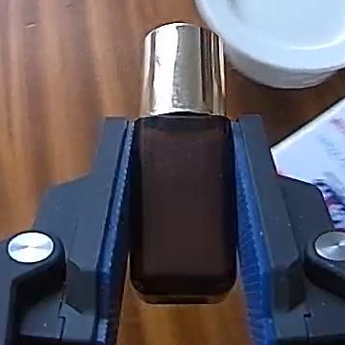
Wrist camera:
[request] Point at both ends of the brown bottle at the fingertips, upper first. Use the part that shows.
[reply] (x=187, y=23) and (x=183, y=304)
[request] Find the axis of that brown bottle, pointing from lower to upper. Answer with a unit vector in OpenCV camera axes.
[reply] (0.02, -0.94, 0.35)
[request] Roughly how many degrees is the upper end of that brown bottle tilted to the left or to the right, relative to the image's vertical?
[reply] 1° right
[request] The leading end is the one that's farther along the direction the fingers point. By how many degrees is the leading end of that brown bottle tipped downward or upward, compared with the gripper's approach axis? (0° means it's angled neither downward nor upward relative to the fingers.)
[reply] 36° up
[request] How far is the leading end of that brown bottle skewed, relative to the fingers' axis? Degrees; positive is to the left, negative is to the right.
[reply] -2
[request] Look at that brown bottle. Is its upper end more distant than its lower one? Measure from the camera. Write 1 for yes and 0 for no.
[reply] 1
